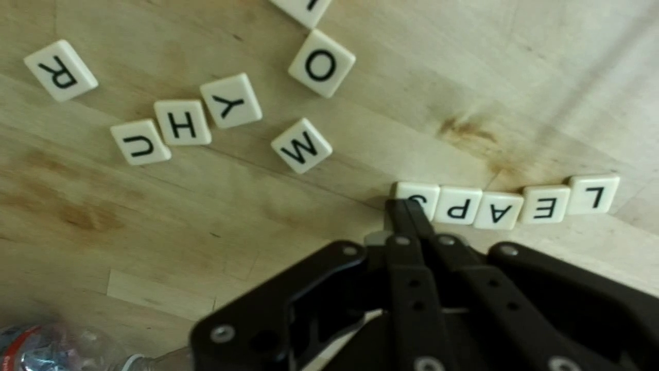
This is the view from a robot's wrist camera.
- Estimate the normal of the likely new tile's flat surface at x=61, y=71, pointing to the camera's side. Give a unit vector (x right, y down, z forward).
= (-0.03, 0.52, -0.85)
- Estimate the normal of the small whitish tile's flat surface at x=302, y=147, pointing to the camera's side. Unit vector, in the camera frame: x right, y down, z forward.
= (-0.03, 0.52, -0.85)
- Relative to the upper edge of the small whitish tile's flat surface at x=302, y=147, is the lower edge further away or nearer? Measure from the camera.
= further away
